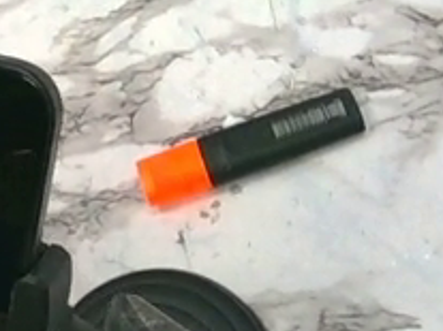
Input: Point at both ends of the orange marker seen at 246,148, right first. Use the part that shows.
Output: 359,106 and 141,186
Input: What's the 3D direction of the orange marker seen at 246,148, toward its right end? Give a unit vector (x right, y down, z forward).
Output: [0.94, -0.35, -0.04]
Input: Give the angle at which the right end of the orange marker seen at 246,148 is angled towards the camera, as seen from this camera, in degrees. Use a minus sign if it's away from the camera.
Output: 1
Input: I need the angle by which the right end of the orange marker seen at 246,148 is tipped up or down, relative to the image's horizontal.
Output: 20 deg up
